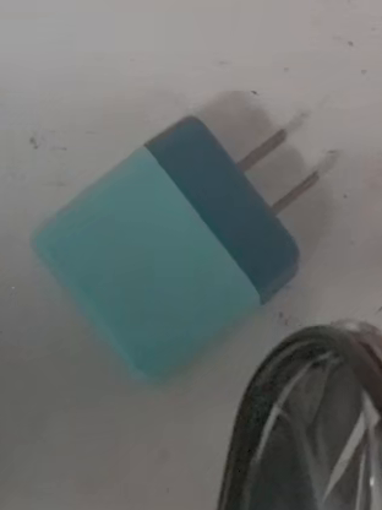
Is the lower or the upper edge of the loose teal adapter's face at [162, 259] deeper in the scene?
Upper
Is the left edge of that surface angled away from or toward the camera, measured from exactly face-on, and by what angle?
Away by 8 degrees
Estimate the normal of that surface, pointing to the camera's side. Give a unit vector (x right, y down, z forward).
[-0.11, -0.18, -0.98]
